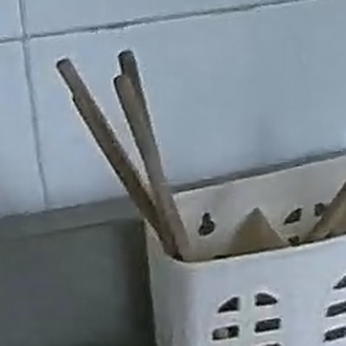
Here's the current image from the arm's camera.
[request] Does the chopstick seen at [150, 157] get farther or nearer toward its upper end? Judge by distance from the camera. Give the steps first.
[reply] Ends: upper [119, 52]; lower [183, 261]
Axis, lower to upper (right, down, forward): x=-0.22, y=-0.75, z=-0.62
Result: Nearer
